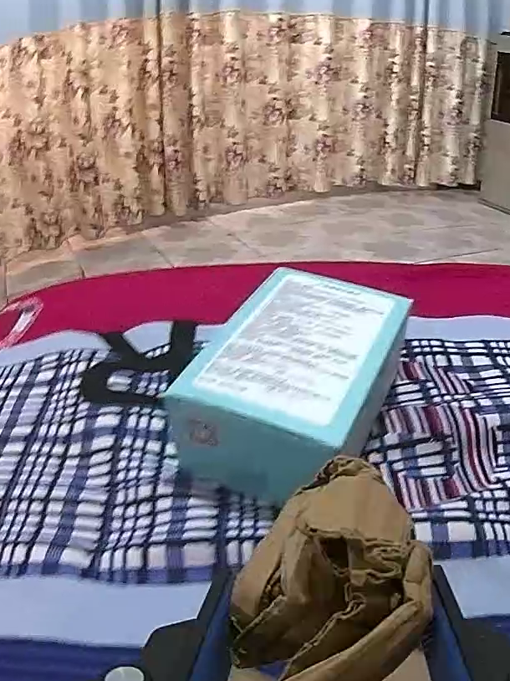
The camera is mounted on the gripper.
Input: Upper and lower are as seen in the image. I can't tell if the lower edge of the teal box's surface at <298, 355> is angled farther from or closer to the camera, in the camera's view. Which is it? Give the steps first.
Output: Normal (right, down, forward): (-0.02, -0.80, -0.60)
Result: Closer to the camera
